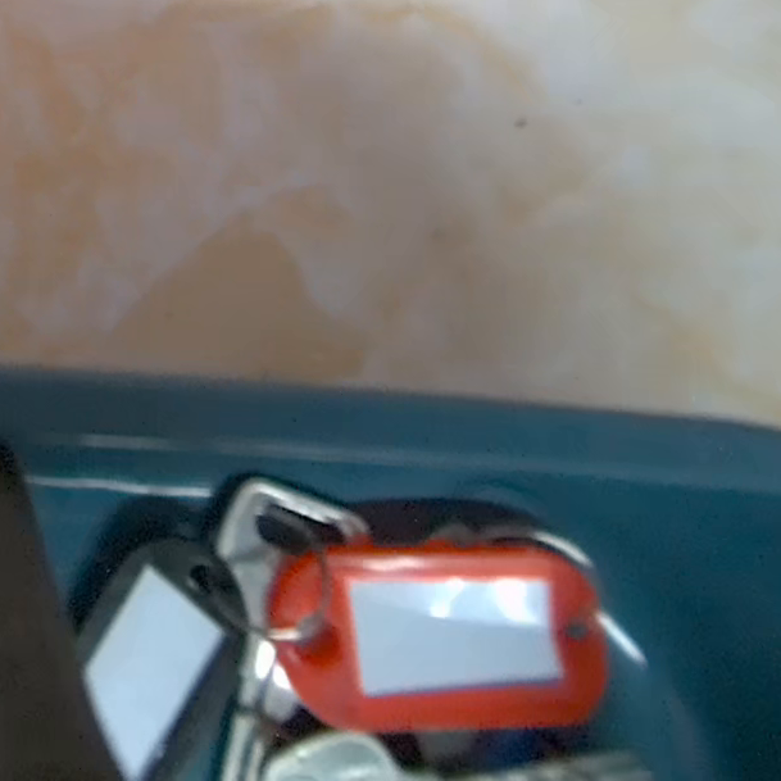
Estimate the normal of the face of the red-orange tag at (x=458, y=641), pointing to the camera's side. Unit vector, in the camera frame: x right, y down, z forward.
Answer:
(0.44, 0.07, -0.90)
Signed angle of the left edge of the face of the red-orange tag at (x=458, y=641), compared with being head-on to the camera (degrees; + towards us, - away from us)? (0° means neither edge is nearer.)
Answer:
28
